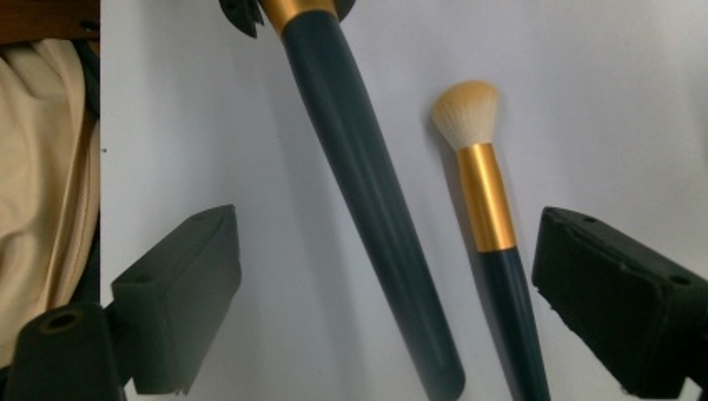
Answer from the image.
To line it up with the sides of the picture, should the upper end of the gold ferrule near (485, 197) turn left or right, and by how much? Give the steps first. Ends: upper (473, 145); lower (498, 250)
Result: Turn it 13° right.
